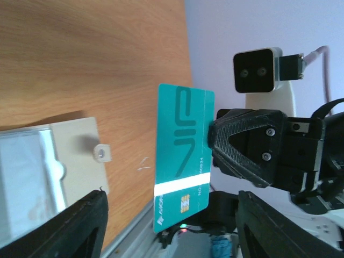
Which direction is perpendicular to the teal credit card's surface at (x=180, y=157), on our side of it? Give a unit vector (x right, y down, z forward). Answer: x=0.68, y=0.07, z=-0.73
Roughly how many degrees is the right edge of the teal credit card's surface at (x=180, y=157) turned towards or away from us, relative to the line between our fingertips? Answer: away by 43 degrees
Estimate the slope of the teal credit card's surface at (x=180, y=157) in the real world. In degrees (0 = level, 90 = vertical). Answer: 25 degrees
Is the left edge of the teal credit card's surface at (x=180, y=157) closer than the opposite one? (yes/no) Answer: yes
